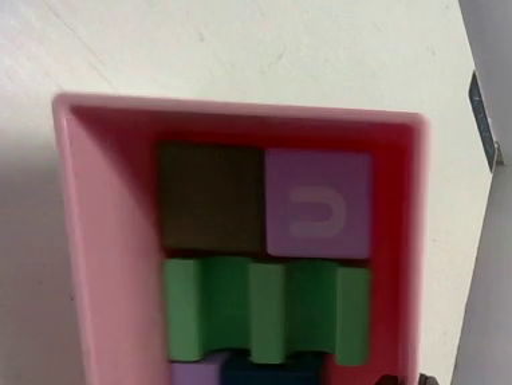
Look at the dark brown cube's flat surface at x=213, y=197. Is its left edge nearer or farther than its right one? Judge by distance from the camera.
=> Farther
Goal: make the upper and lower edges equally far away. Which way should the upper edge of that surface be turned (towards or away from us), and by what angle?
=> Turn it away from us by 3°
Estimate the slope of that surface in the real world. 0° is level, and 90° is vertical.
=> 63°
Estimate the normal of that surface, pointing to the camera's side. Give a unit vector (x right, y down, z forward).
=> x=-0.20, y=0.04, z=-0.98
